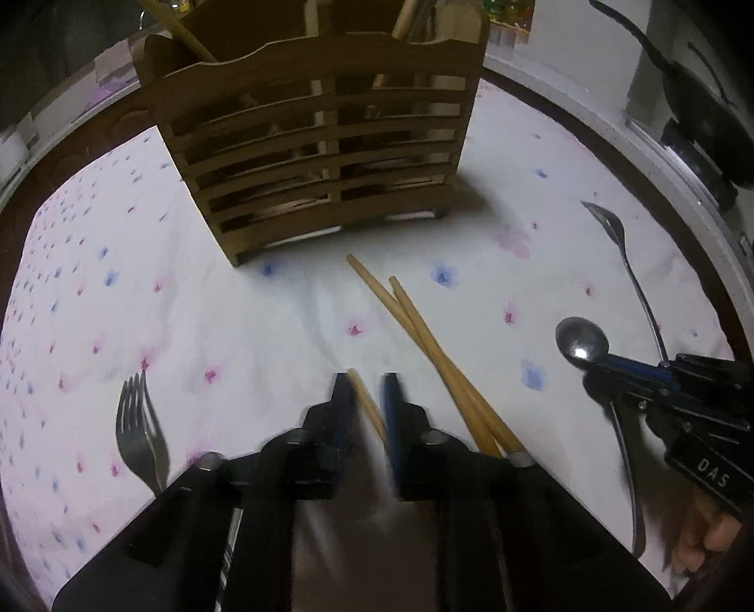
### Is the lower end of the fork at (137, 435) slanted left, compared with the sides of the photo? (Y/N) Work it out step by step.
Ends: lower (154, 497); upper (128, 371)
Result: N

